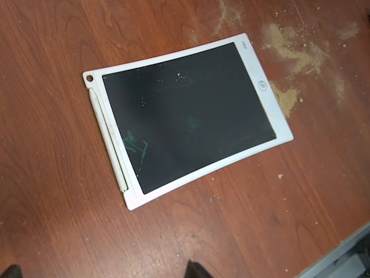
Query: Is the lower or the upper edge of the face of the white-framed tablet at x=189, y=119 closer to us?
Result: Lower
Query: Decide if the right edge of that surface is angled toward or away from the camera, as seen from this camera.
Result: Away
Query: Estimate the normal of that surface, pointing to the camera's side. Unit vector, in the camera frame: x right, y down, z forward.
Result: x=0.50, y=-0.23, z=-0.84
